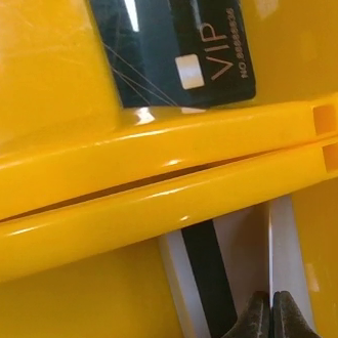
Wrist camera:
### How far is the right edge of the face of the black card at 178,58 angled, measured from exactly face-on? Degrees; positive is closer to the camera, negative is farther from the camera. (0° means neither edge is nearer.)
-19

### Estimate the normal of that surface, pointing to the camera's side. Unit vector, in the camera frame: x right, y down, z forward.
(0.30, 0.02, -0.96)

